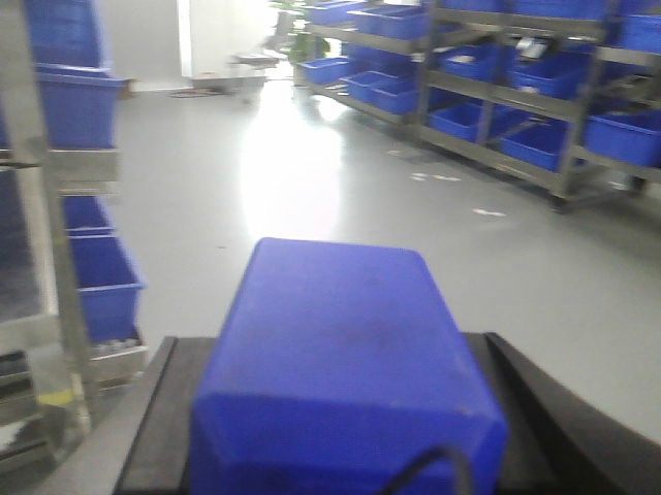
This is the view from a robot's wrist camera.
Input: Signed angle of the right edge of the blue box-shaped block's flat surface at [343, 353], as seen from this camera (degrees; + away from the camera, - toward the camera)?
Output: 7
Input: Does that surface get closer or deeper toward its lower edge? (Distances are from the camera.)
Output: closer
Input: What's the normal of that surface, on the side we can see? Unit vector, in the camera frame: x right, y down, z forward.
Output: x=0.06, y=-0.91, z=-0.41
